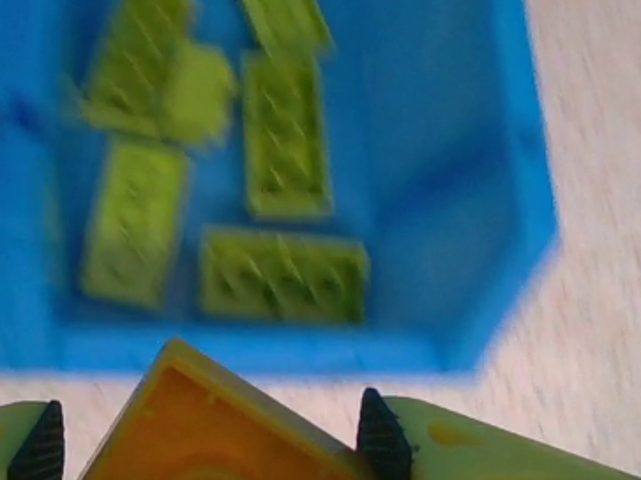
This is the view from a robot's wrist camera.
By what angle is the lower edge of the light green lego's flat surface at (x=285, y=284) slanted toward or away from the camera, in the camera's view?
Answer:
toward the camera by 3 degrees
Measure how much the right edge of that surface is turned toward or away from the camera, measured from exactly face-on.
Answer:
away from the camera by 9 degrees
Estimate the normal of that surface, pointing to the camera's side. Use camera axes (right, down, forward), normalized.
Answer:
x=0.21, y=-0.12, z=-0.97
